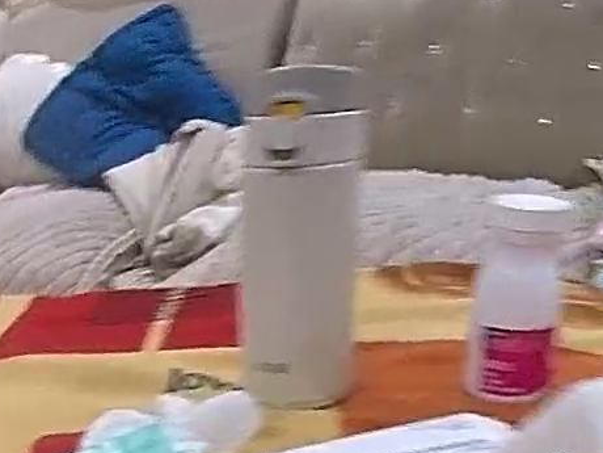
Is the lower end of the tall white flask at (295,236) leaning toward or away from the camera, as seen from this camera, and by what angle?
Away from the camera by 16 degrees.
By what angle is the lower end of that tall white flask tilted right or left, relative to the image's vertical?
Left by 3 degrees.
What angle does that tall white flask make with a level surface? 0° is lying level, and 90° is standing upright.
88 degrees.
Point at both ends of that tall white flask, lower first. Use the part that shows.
(294,408) and (312,65)
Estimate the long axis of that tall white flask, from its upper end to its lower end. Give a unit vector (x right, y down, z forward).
(0.00, 0.97, 0.25)
